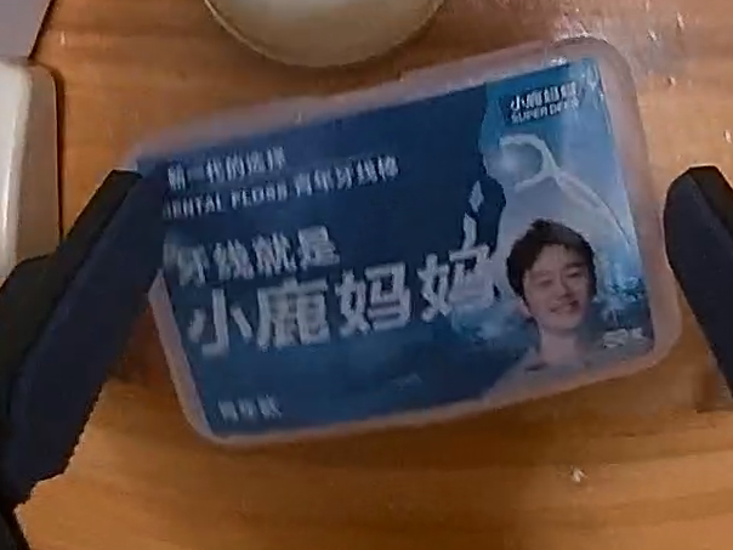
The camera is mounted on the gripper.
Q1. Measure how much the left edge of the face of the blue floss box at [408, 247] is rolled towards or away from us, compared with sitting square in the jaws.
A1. 2 degrees away

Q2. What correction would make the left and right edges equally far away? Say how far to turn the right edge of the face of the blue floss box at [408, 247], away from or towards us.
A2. turn it 2 degrees away from us

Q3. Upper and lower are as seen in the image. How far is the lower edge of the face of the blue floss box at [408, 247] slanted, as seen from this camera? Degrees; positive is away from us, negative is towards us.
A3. 12

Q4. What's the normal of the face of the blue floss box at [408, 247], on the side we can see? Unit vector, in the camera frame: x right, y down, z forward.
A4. [-0.09, 0.24, -0.97]

